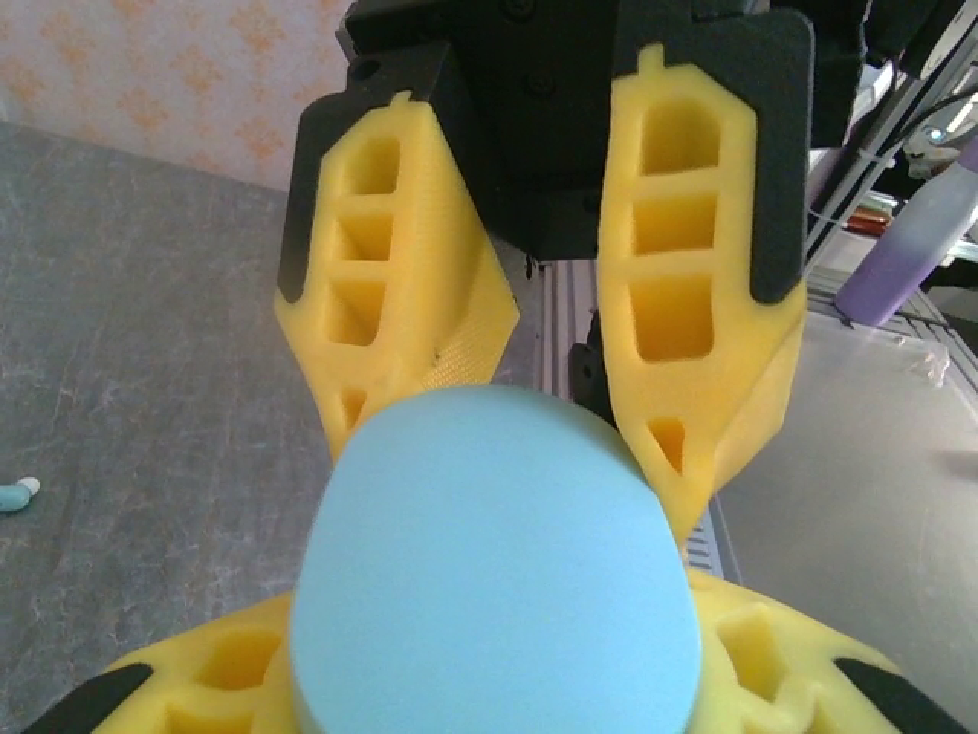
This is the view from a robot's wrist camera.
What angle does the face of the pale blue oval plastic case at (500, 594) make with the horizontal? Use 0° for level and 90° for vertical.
14°.
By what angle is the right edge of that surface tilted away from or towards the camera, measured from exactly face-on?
Away by 2°.
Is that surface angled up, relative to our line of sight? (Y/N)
Y
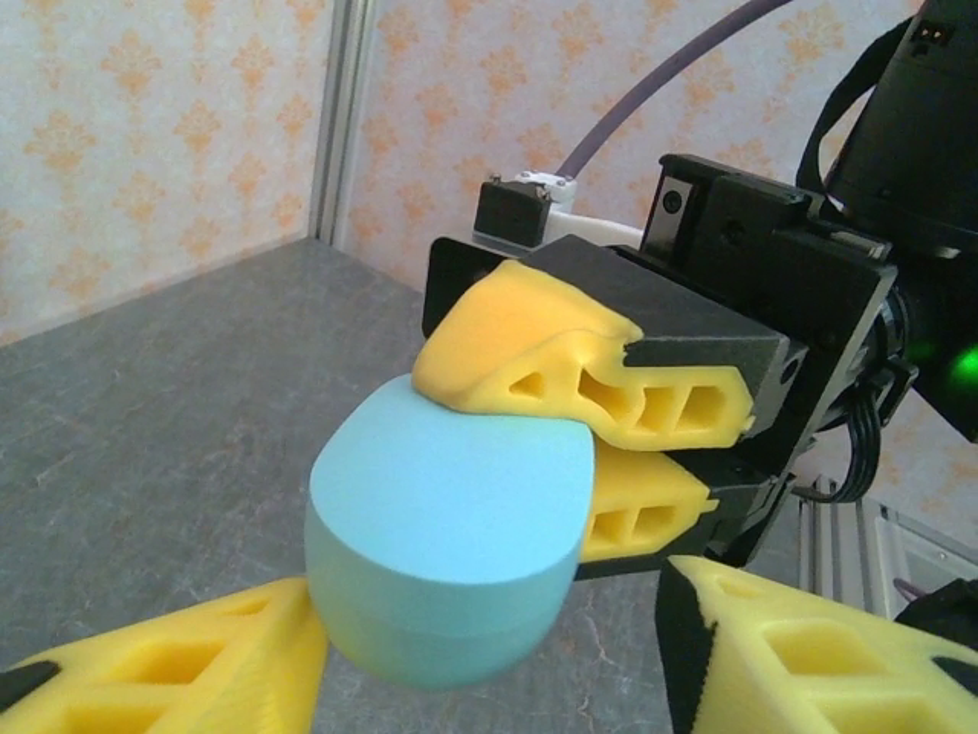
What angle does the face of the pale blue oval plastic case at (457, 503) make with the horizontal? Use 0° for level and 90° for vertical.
8°.
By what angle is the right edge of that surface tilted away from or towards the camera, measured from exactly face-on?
Away by 11°.
